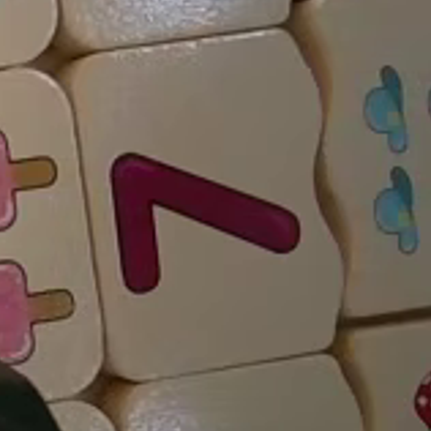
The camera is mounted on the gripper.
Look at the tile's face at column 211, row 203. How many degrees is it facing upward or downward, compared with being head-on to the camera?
0°
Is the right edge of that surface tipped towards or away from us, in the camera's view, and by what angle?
away by 35°
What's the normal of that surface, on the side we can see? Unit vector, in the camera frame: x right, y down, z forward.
[0.57, 0.00, -0.82]
